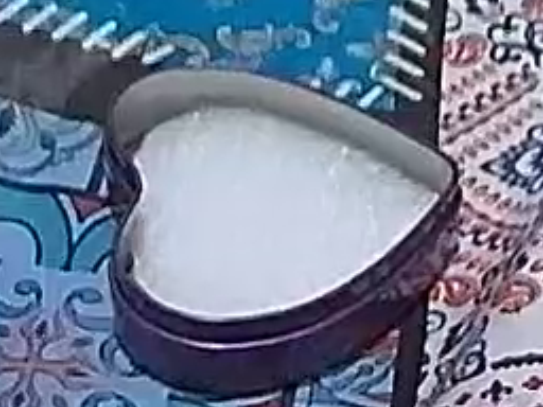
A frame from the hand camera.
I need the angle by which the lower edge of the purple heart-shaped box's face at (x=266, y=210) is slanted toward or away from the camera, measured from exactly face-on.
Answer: toward by 41°
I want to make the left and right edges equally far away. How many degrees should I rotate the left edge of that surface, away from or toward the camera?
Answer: turn it toward the camera by 9°
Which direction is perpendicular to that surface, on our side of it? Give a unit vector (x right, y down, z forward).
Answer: [-0.11, -0.66, -0.75]
